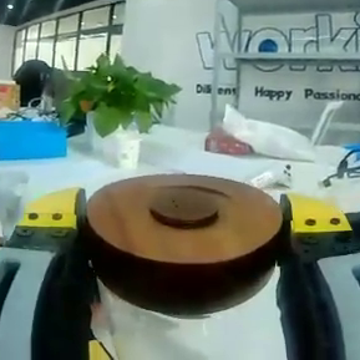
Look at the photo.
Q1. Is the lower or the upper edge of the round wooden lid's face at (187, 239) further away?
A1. upper

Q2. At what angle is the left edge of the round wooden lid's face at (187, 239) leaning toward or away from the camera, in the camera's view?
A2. 3° toward

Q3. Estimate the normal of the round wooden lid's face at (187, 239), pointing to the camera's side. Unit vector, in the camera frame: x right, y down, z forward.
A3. (0.02, -0.87, -0.49)

